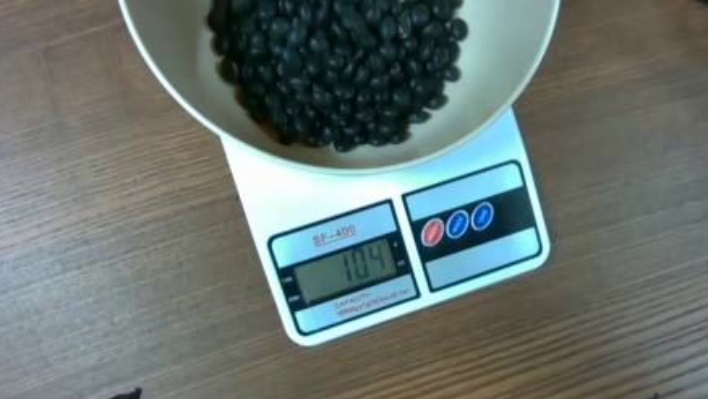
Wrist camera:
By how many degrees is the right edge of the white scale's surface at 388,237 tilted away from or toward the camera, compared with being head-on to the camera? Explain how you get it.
Normal (right, down, forward): [0.06, 0.03, -1.00]
Result: Away by 7 degrees
